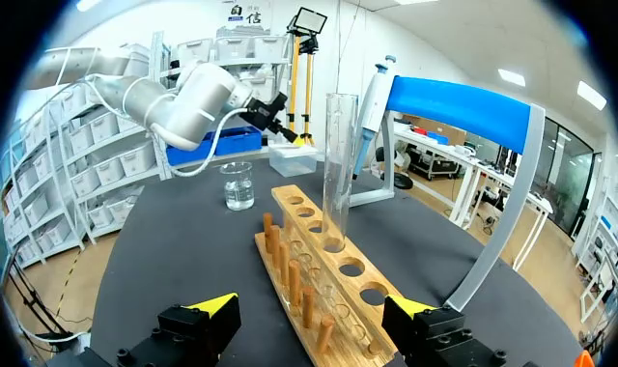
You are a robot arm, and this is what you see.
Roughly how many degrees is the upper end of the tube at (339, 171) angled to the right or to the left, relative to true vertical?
0 degrees
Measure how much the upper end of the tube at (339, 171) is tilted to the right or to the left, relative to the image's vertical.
5 degrees to the right
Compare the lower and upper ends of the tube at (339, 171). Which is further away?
the lower end
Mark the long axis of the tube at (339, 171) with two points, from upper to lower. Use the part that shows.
(345, 93) and (331, 250)
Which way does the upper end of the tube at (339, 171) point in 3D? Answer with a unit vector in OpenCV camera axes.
[0.01, -0.90, -0.44]
